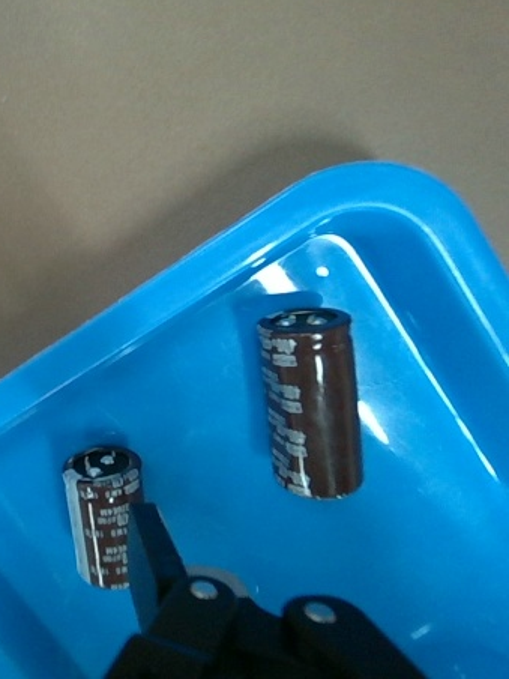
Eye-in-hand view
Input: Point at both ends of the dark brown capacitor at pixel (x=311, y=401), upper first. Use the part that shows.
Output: (x=303, y=309) and (x=320, y=498)
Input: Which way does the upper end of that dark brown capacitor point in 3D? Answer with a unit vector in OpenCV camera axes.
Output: (-0.10, -0.94, -0.34)
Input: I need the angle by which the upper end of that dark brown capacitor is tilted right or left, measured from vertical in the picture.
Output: 5° left
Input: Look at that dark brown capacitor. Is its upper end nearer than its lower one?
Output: Yes
